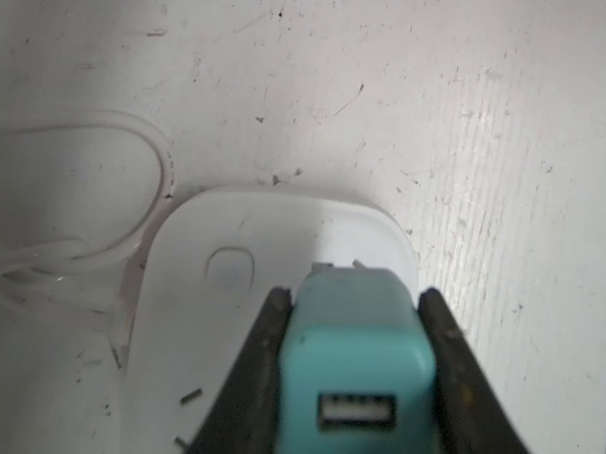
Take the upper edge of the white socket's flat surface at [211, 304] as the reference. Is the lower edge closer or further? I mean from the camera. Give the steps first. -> Normal (right, down, forward): (-0.03, 0.17, -0.98)
Result: Further
